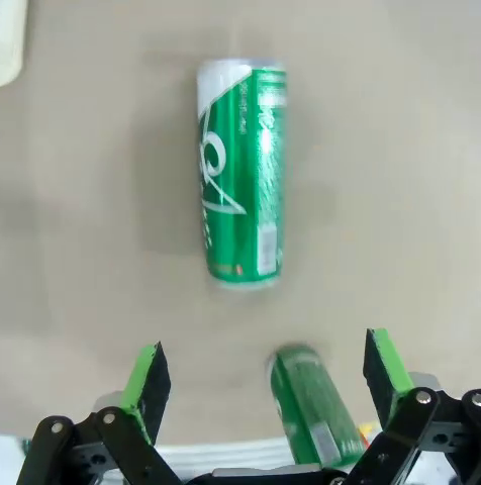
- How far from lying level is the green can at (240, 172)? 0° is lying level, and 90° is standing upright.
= 1°
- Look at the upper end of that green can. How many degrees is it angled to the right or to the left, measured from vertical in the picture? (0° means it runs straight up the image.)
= 1° left
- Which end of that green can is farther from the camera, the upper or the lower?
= lower
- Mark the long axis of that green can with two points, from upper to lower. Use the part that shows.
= (238, 59) and (241, 285)
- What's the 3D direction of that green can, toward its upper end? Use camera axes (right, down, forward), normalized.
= x=-0.02, y=-0.93, z=-0.36
